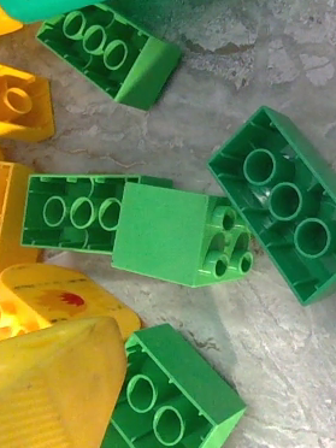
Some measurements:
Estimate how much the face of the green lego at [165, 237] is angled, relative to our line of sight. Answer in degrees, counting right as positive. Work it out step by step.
Normal (right, down, forward): (-0.65, 0.00, -0.76)
Result: -40
